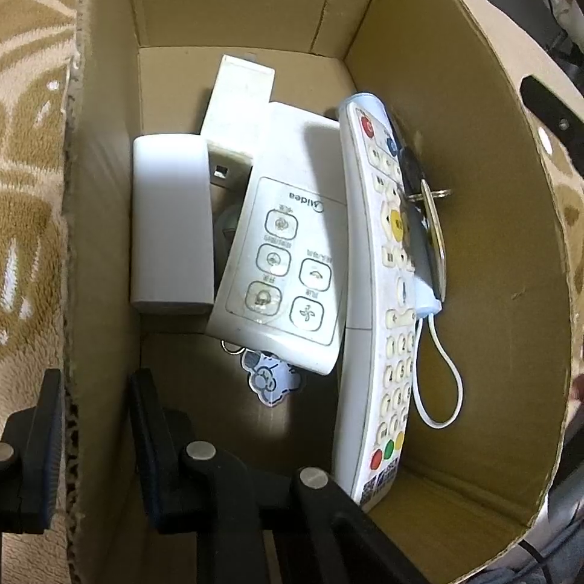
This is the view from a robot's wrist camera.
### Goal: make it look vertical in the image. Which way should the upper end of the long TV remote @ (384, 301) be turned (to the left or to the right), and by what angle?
Turn it to the left by 1°

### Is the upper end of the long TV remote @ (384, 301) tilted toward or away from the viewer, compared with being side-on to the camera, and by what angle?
Toward the viewer by 2°

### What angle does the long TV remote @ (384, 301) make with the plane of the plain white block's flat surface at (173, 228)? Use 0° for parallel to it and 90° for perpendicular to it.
9°

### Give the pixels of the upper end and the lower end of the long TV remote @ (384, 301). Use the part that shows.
(358, 94) and (352, 507)

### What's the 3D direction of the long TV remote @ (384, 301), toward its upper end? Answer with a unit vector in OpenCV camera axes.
[0.00, -1.00, -0.01]

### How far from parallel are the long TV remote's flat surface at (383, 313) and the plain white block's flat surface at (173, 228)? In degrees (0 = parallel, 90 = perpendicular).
18°

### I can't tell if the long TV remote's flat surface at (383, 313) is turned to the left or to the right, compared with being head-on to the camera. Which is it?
To the right

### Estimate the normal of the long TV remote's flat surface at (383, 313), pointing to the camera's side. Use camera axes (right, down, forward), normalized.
[0.64, -0.02, -0.77]

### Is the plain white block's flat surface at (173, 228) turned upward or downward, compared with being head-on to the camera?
Upward

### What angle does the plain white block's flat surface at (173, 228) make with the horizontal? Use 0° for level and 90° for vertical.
6°

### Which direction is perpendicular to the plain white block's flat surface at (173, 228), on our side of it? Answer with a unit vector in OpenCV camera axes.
[0.39, -0.14, -0.91]

